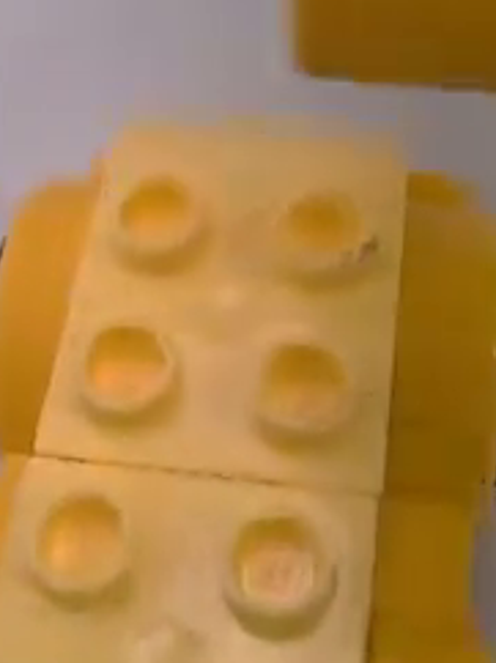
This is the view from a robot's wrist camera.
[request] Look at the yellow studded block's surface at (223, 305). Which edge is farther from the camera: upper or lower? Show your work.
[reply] Normal (right, down, forward): [-0.06, -0.46, -0.88]
Result: Upper.
